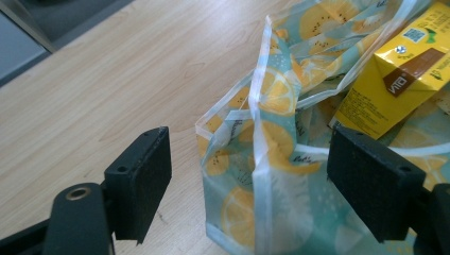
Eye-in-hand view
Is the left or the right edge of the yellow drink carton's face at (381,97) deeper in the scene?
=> The left edge.
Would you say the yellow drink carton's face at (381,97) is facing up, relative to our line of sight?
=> No.
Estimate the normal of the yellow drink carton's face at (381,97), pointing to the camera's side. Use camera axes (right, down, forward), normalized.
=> [-0.76, 0.61, -0.20]
